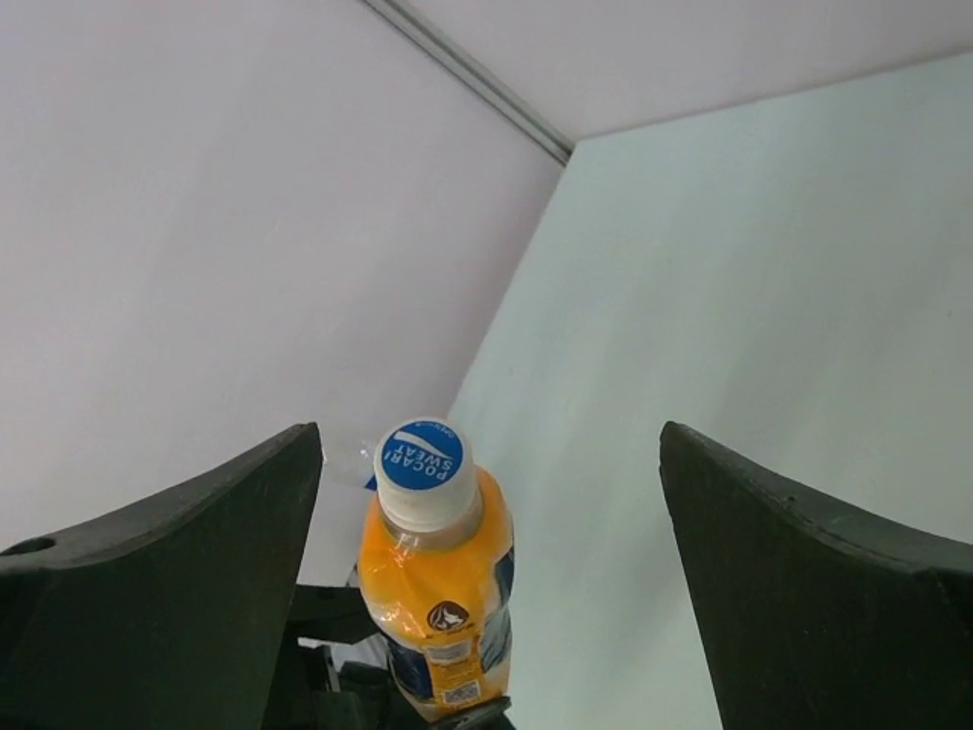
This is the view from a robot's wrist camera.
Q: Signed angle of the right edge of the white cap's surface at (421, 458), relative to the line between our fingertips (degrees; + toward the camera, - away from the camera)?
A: -6
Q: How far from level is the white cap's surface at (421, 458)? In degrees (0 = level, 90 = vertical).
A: 55 degrees
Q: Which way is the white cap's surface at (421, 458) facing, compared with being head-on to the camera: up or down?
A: up
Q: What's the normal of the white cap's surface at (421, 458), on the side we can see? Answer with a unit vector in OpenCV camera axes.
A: [0.08, -0.56, -0.82]
